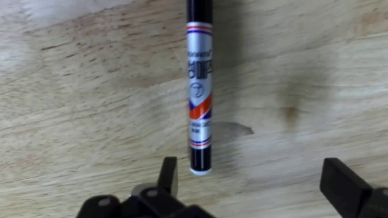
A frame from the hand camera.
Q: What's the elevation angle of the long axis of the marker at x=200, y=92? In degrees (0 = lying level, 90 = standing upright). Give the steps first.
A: Ends: upper x=199, y=0; lower x=200, y=175
Axis, lower to upper (right, down, forward): (-0.01, -0.97, -0.26)
Up: (-0.06, 0.35, -0.94)
Result: 6°
